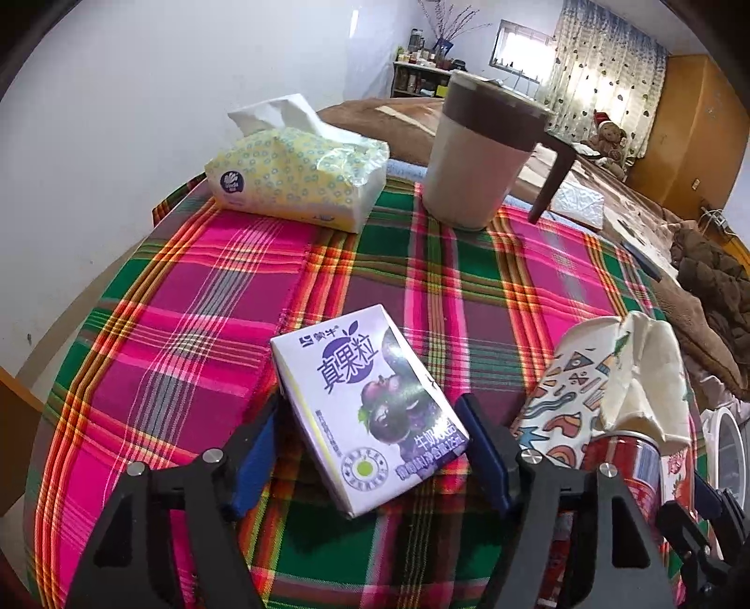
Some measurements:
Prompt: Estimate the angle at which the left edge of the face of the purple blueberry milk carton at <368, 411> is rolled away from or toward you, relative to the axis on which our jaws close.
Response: toward me by 6 degrees

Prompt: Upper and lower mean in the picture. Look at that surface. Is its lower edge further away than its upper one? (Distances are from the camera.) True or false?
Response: false

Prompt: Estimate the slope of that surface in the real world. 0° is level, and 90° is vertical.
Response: 2 degrees

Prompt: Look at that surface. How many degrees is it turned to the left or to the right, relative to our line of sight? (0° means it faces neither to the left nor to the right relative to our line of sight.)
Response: to the right by 7 degrees

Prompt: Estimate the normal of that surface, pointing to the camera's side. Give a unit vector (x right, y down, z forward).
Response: (0.13, -0.62, -0.77)

